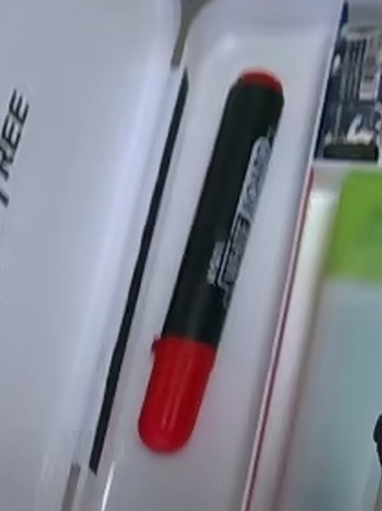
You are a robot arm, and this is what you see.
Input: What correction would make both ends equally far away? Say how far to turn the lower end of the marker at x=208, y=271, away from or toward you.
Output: turn it away from me by 23°
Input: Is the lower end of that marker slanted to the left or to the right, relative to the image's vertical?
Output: to the left
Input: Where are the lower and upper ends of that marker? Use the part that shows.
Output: x=160, y=453 and x=260, y=71
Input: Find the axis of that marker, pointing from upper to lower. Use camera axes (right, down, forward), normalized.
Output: [-0.24, 0.89, -0.38]
